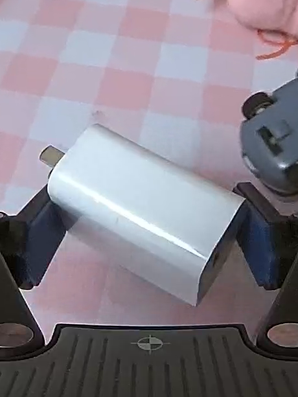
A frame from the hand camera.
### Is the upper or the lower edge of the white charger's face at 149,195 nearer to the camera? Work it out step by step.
Normal (right, down, forward): (-0.06, -0.45, -0.89)
Result: Lower.

